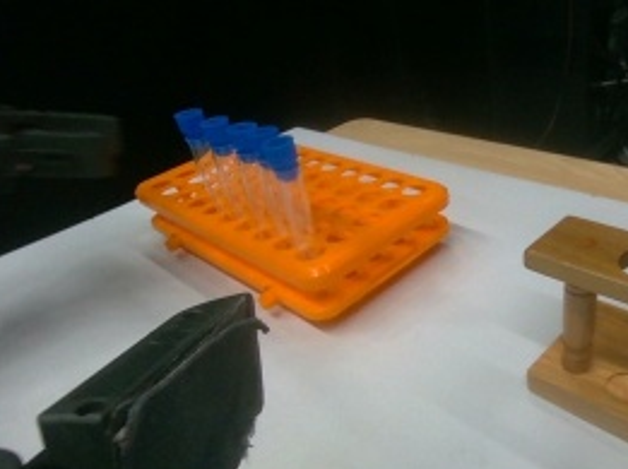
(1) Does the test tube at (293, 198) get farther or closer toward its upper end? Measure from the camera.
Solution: closer
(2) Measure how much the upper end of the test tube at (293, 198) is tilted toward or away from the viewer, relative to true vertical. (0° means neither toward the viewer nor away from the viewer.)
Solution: toward the viewer by 5 degrees
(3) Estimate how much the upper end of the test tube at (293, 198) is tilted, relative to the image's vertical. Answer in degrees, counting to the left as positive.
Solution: 15
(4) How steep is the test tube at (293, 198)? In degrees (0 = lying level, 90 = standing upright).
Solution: 84 degrees
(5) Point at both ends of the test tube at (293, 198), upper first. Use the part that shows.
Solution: (276, 136) and (309, 257)
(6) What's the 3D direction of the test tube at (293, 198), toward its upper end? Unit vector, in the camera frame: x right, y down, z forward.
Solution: x=-0.19, y=-0.82, z=-0.54
